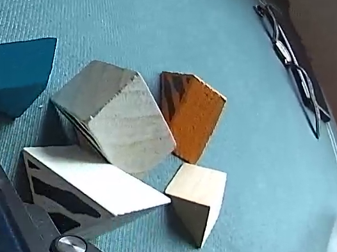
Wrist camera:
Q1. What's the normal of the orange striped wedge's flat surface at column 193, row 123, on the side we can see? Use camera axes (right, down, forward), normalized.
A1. [0.47, 0.20, -0.86]

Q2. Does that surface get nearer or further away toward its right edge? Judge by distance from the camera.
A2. Further away

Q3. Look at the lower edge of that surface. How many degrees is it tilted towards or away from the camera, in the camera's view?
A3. Away from the camera by 13 deg

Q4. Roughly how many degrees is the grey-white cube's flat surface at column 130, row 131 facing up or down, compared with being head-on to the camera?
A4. Down by 18 deg

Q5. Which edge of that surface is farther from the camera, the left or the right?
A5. The right edge

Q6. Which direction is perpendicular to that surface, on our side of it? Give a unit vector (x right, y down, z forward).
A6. [0.62, 0.25, -0.75]

